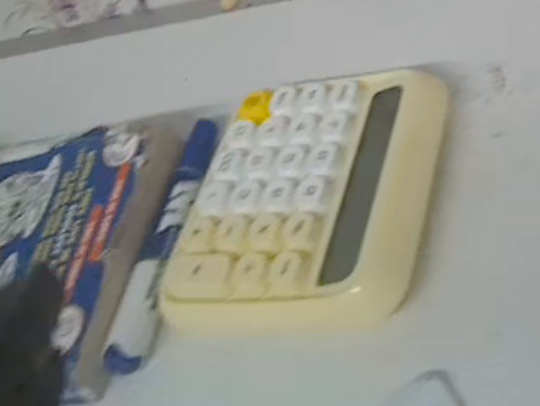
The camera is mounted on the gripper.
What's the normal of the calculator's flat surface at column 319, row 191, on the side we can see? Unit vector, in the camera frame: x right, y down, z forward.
[-0.42, -0.56, -0.71]
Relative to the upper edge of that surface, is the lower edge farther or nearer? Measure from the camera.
nearer
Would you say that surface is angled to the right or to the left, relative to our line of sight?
to the left
